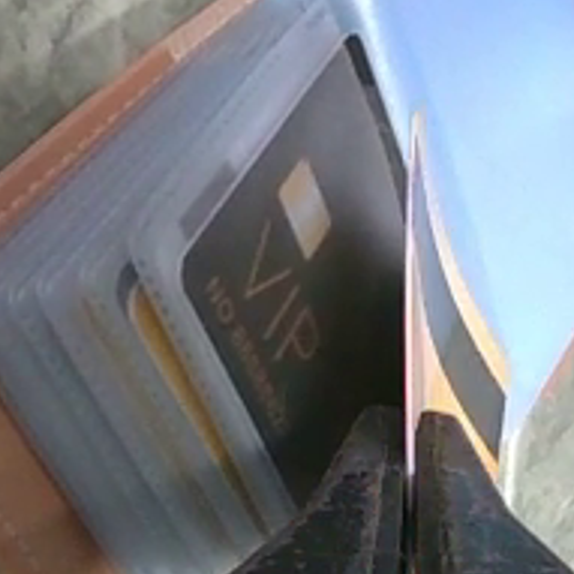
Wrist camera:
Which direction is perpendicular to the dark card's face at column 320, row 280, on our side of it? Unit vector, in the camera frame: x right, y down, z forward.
x=0.81, y=-0.06, z=-0.59
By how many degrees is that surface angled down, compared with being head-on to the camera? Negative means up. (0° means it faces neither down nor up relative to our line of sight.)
-6
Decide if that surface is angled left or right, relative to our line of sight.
Right.
